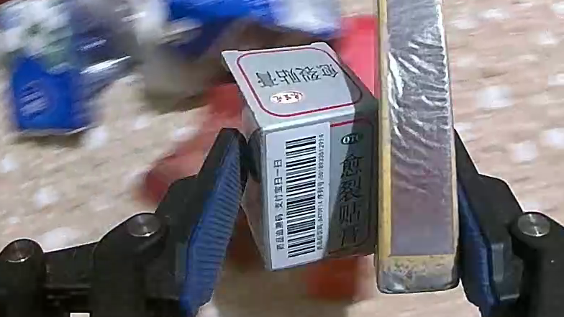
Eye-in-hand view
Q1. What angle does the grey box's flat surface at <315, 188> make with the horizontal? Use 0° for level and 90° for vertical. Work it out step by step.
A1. Normal (right, down, forward): x=0.18, y=0.33, z=-0.93
Up: x=-0.08, y=-0.32, z=-0.94
Result: 41°.

